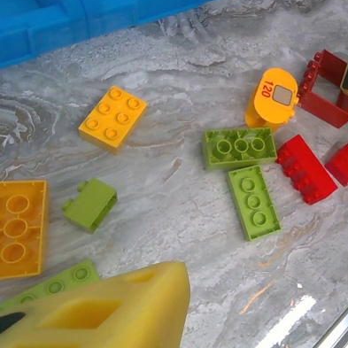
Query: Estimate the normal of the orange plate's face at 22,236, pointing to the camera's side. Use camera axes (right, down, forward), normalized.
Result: [0.14, -0.27, -0.95]
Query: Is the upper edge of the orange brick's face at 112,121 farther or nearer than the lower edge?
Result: farther
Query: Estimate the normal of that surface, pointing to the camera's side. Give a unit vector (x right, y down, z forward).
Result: [0.11, -0.28, -0.95]
